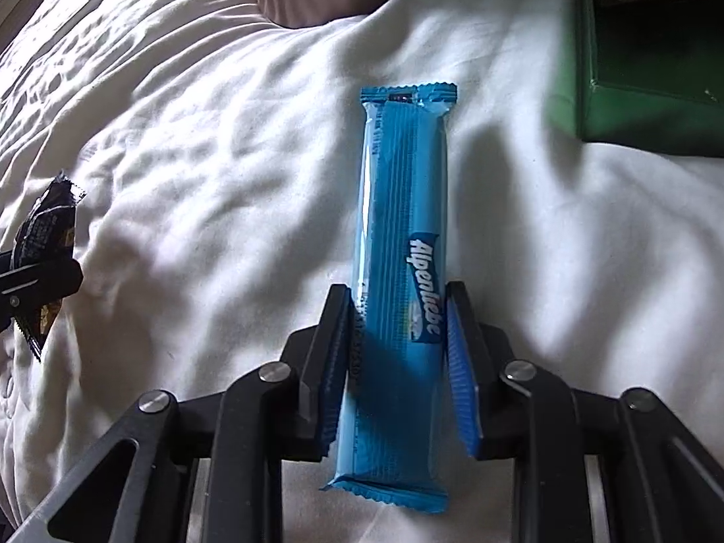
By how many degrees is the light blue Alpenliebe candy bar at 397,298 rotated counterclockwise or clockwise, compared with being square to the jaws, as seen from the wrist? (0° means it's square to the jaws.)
3° clockwise

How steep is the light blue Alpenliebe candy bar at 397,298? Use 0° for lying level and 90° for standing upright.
1°

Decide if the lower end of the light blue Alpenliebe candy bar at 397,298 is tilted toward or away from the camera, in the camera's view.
Toward

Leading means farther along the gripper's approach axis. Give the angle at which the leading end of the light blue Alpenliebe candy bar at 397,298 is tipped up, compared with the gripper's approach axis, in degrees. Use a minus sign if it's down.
51

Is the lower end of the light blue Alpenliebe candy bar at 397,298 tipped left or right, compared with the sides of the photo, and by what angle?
2° left

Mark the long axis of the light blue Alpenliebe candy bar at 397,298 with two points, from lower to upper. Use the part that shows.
389,511 and 404,81

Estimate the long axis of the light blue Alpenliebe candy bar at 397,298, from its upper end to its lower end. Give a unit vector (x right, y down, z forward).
[-0.06, 0.97, -0.22]

